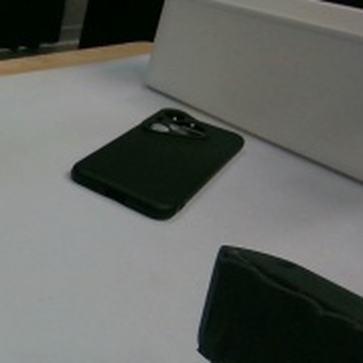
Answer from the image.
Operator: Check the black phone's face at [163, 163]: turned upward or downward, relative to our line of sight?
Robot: Up
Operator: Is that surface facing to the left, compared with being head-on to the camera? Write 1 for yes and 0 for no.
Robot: 0
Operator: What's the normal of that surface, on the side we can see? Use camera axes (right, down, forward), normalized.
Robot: [0.33, -0.83, -0.46]
